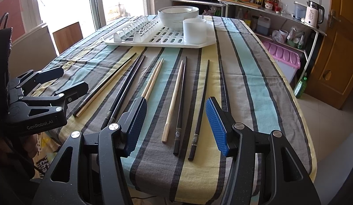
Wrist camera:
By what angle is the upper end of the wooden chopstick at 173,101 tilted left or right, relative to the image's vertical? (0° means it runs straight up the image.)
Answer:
right by 13°
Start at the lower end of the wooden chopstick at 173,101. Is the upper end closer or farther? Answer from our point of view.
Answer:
farther
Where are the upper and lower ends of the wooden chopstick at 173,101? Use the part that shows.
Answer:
182,60 and 163,142
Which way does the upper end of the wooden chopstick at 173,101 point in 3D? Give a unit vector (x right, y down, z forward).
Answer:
x=0.16, y=-0.75, z=0.64
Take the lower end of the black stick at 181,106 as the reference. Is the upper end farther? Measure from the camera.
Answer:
yes
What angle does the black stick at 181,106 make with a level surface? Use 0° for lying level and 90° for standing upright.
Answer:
0°
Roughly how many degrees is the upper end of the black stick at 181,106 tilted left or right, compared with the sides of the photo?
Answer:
right by 6°
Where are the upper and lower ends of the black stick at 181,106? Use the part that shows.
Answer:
185,56 and 175,155
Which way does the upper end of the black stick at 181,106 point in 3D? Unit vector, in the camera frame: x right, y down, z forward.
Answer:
x=0.10, y=-0.76, z=0.64
